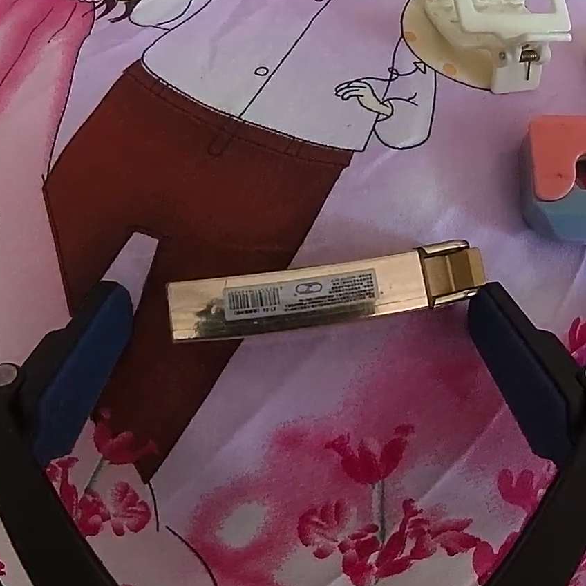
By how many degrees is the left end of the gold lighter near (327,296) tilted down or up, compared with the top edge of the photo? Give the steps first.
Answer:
Ends: left (169,316); right (483,263)
Result: 10 degrees down
